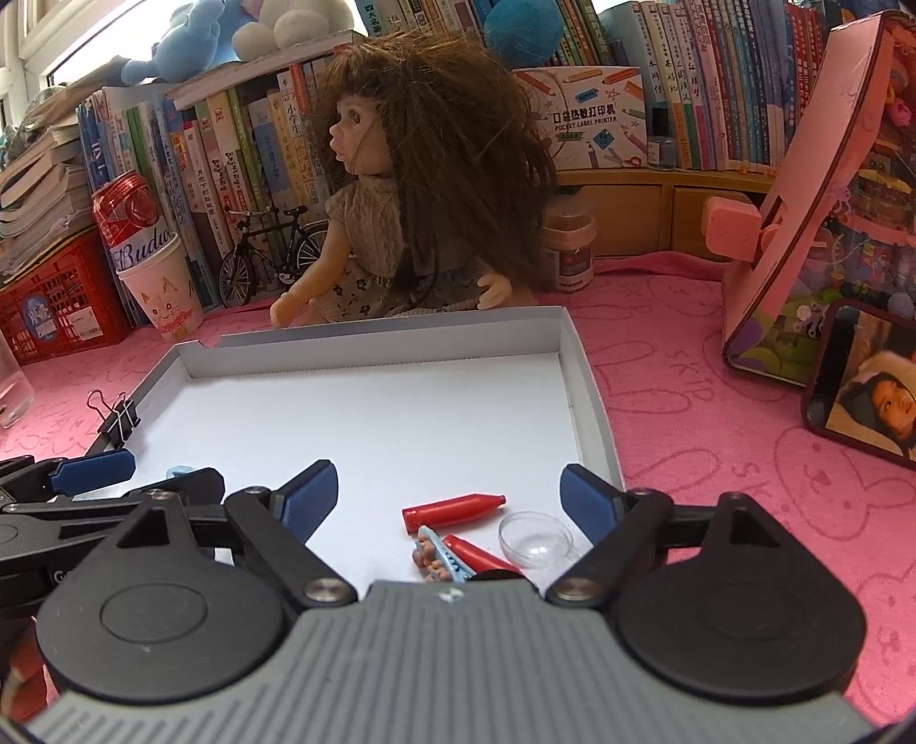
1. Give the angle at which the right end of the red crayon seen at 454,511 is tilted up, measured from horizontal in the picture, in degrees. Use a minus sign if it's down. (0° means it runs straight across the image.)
12
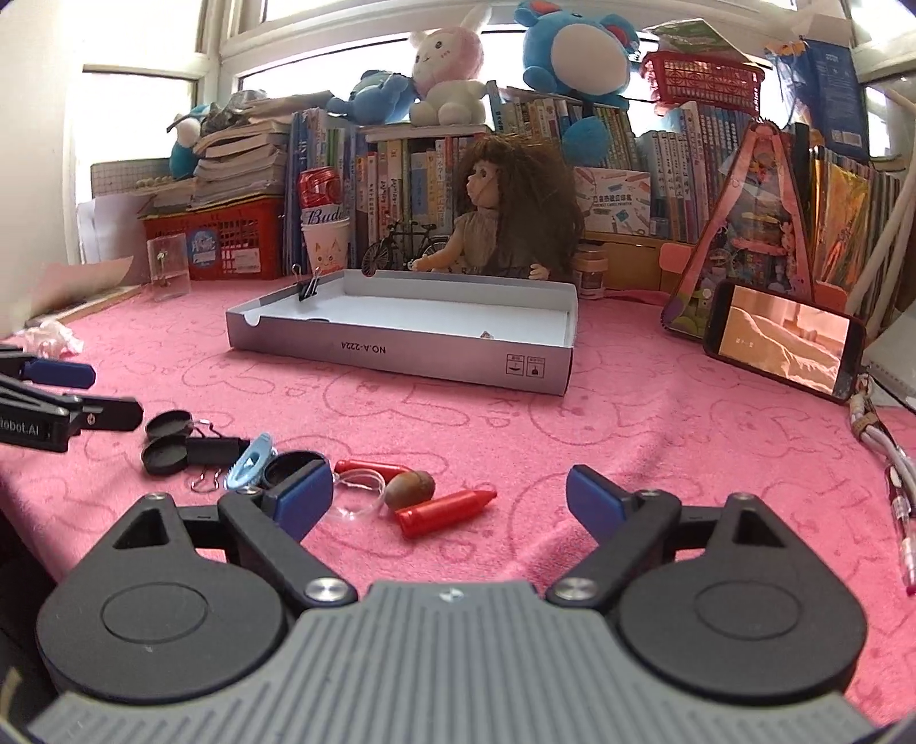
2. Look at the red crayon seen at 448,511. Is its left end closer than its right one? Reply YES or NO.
YES
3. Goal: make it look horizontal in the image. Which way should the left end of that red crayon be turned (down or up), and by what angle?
turn it up by 19°
